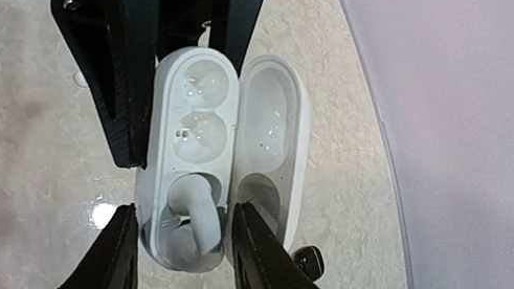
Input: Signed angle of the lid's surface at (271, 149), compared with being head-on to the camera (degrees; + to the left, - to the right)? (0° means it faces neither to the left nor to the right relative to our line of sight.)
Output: 35
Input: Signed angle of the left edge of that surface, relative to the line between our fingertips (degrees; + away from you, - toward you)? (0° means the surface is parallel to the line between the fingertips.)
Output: 49
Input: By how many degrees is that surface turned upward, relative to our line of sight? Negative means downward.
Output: -2
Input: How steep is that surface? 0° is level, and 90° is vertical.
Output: 74 deg.
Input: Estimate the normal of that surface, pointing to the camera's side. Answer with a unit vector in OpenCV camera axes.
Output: x=-0.61, y=0.02, z=-0.79
